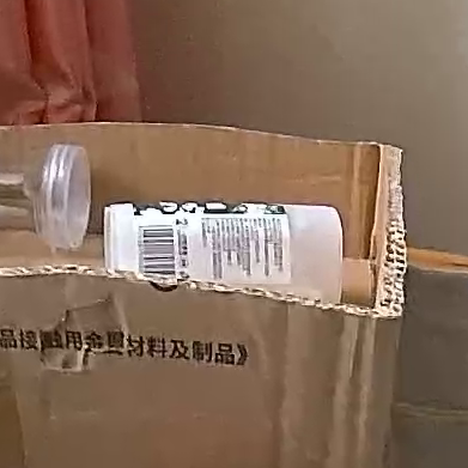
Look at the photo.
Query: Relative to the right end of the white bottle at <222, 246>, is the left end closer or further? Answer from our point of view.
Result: Closer.
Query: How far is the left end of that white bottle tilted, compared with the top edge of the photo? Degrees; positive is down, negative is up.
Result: -3
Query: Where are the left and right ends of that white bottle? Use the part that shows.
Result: <99, 241> and <345, 255>
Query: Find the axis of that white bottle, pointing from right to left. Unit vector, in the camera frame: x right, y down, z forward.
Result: x=-0.99, y=-0.05, z=-0.16
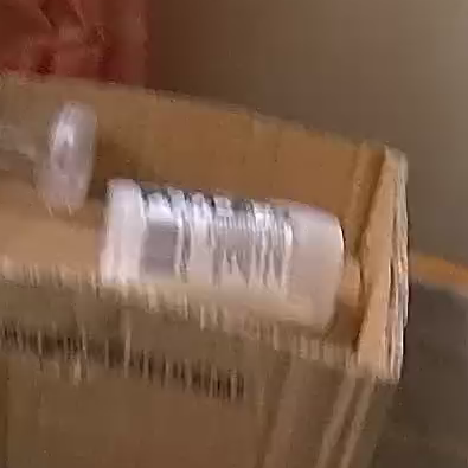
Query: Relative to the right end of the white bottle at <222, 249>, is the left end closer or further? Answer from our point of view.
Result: Closer.
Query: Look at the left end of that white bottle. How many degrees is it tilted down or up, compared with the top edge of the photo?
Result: 11° up.
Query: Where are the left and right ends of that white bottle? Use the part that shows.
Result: <101, 228> and <342, 274>
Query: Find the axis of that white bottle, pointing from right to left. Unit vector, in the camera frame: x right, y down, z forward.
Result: x=-0.97, y=-0.18, z=-0.17
